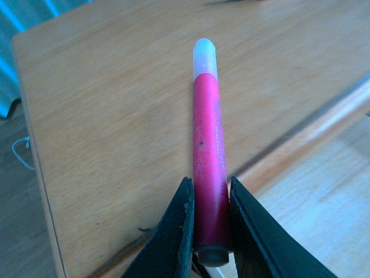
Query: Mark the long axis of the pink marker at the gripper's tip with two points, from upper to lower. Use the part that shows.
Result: <203, 38> and <214, 266>
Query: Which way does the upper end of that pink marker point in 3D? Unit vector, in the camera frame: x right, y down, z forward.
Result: [0.02, -0.78, 0.62]
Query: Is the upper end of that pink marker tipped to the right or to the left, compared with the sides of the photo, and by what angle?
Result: 3° left.
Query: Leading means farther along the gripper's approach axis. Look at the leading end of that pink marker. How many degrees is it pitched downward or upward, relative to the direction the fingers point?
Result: 22° up.
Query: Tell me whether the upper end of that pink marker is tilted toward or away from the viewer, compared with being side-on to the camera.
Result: Away.
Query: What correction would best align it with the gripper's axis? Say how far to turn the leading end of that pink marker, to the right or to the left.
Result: Turn it 1° left.
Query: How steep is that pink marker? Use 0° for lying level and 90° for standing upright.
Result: 1°.
